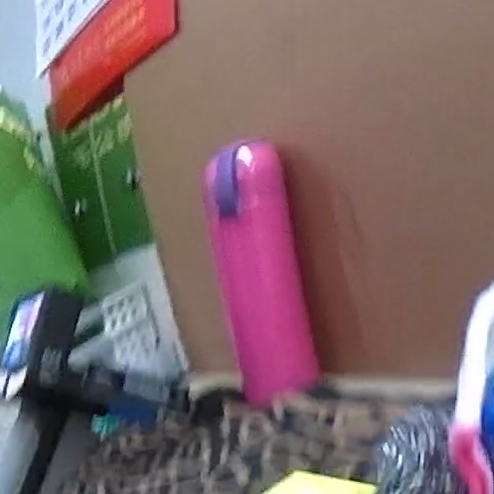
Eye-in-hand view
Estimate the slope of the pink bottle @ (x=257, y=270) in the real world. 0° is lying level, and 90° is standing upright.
83°.
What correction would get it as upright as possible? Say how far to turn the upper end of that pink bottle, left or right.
Turn it left by 6°.
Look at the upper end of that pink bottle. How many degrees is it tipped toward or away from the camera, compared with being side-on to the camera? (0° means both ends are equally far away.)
Toward the camera by 10°.
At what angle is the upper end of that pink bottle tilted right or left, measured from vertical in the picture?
Left by 7°.
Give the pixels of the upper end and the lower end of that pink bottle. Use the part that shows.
(x=245, y=140) and (x=279, y=400)
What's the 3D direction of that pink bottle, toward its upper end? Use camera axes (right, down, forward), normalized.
[-0.18, -0.97, -0.14]
